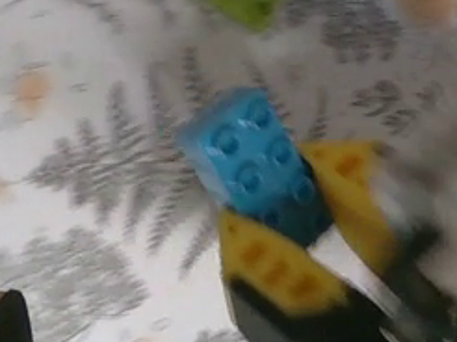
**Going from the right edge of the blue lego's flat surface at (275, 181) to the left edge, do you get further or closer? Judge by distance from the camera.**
closer

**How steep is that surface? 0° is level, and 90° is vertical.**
2°

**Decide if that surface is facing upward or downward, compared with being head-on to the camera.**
down

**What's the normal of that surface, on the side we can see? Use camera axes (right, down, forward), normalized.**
(0.45, 0.13, -0.88)

